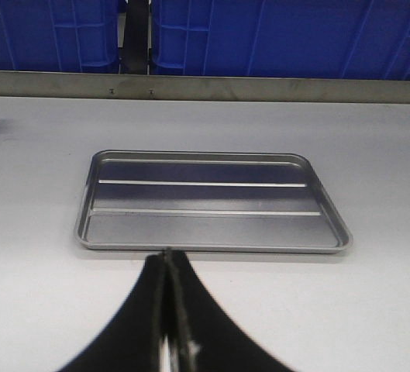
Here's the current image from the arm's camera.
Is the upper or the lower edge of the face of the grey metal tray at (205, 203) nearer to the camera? lower
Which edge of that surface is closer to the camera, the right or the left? left
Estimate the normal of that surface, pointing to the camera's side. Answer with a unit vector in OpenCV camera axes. x=0.10, y=-0.80, z=-0.59
